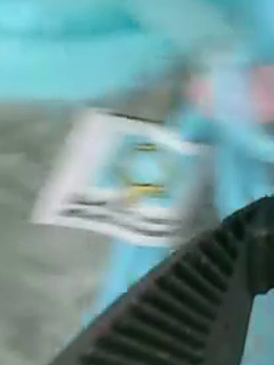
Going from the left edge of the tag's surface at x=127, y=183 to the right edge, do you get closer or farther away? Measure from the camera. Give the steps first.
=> Normal (right, down, forward): (-0.14, -0.26, -0.96)
Result: closer
